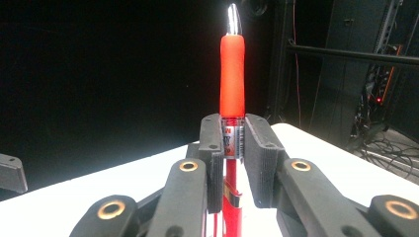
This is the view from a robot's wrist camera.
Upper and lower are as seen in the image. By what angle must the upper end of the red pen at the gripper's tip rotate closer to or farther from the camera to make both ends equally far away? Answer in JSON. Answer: {"turn": "farther", "degrees": 7}
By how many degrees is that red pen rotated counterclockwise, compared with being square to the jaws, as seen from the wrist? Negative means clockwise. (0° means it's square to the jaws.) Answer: 1
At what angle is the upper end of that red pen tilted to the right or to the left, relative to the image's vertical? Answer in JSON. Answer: {"direction": "none", "degrees": 0}
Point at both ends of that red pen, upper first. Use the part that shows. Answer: (233, 4) and (232, 236)
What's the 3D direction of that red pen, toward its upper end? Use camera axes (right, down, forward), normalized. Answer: (-0.01, -1.00, -0.09)
